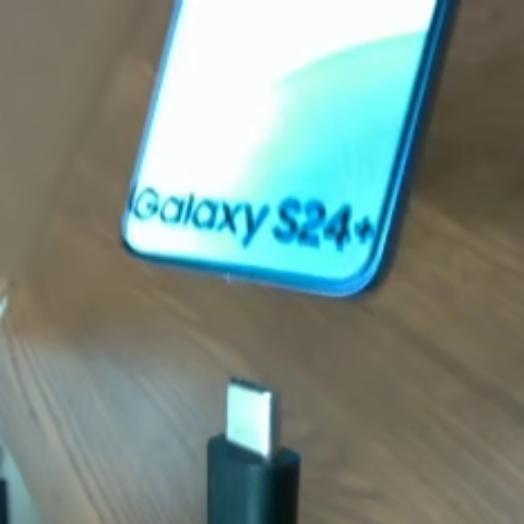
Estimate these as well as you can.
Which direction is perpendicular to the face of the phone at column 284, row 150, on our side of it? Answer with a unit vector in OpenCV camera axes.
(-0.52, -0.26, -0.81)
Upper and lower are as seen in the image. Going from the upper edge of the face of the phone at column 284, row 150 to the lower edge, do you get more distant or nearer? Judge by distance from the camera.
Nearer
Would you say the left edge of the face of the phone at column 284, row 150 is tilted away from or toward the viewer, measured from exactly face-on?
Away from the viewer
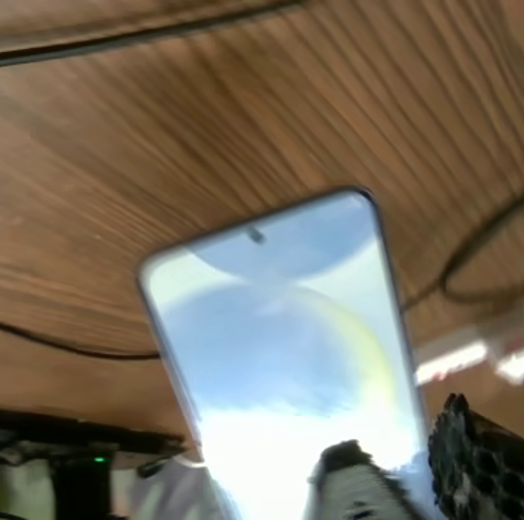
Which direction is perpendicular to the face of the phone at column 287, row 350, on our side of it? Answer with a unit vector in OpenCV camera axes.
(0.19, 0.25, -0.95)
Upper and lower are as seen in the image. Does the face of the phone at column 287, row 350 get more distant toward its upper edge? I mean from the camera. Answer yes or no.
No
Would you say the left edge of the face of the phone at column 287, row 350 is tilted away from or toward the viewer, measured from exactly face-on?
Toward the viewer
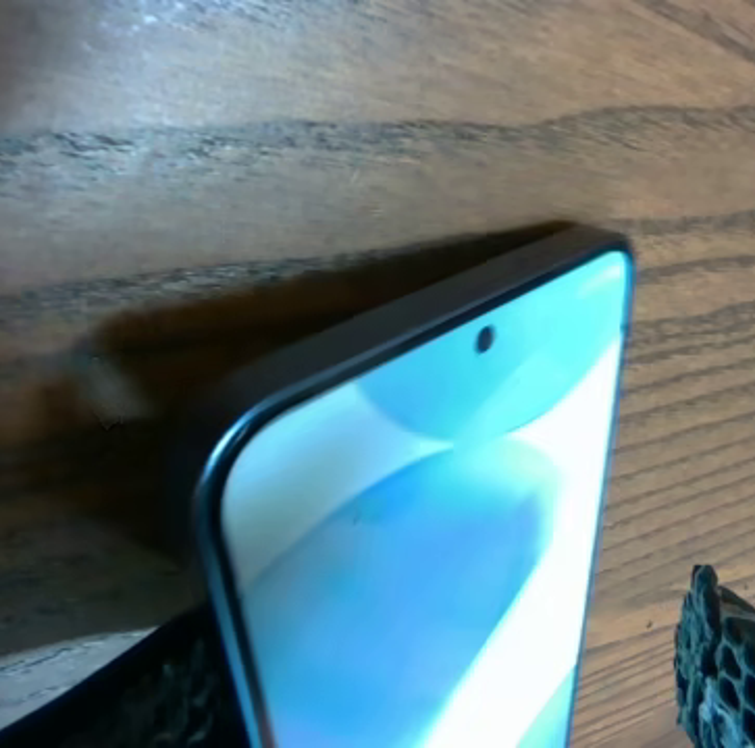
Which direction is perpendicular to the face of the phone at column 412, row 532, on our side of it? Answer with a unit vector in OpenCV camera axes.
(0.58, 0.34, -0.74)
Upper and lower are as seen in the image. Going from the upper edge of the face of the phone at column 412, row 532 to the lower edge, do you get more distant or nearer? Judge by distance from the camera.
More distant
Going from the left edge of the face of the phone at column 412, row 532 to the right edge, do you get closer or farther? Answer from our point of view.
Farther
